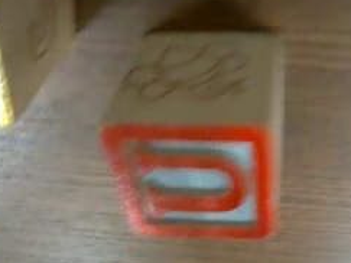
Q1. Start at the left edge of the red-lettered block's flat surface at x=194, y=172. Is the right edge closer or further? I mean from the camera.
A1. closer

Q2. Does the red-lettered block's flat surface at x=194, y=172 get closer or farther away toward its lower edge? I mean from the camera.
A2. farther away

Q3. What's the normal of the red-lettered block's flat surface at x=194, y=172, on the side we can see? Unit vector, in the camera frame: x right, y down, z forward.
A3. x=-0.22, y=0.61, z=-0.76

